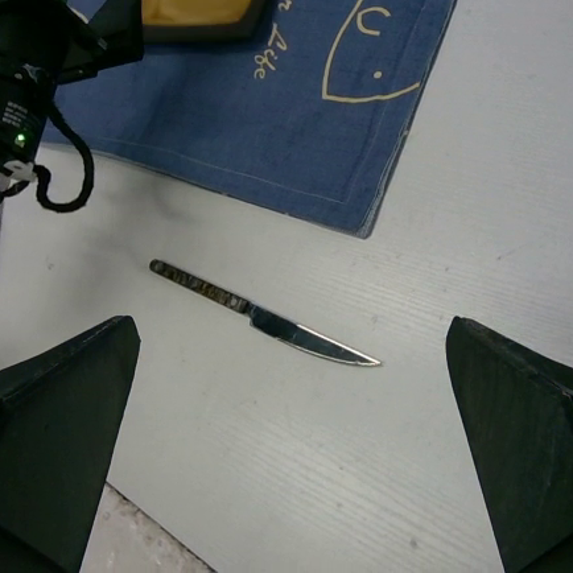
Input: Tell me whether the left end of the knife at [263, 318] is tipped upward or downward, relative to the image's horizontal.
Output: upward
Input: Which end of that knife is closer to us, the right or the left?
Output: the right end
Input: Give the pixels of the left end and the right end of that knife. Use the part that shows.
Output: [151, 262] and [376, 374]
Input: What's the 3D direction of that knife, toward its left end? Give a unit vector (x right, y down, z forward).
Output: [-0.81, -0.36, 0.47]
